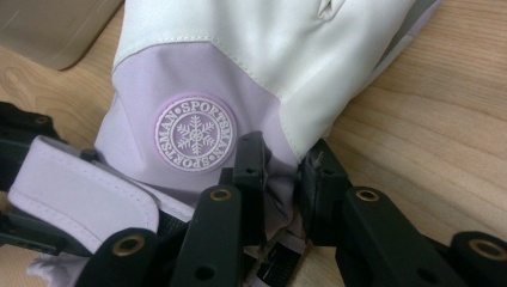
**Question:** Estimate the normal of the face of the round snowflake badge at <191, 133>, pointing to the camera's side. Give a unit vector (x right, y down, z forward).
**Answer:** (0.15, 0.23, -0.96)

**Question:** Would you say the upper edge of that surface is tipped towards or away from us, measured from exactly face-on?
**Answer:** Towards.

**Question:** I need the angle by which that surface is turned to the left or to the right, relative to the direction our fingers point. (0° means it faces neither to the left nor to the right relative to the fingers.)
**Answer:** 8 deg right.

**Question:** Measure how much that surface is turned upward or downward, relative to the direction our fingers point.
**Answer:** 4 deg up.

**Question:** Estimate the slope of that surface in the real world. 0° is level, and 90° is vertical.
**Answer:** 45 deg.

